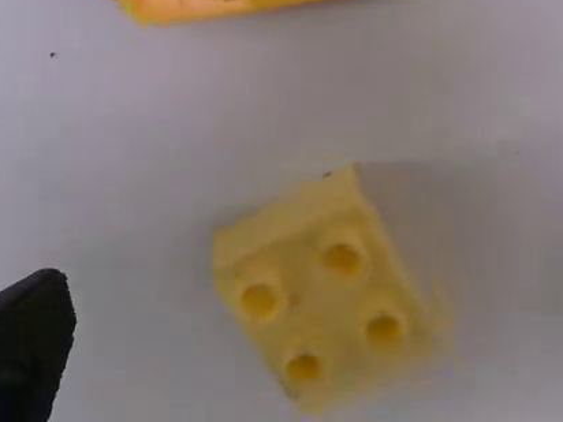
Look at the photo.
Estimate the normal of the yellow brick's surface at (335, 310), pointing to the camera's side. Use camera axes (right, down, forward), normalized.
(0.00, 0.25, -0.97)

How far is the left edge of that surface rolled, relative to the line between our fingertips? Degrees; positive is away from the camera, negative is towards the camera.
-5

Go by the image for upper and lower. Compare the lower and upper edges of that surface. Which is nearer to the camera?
Upper.

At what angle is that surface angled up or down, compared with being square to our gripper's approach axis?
23° up.

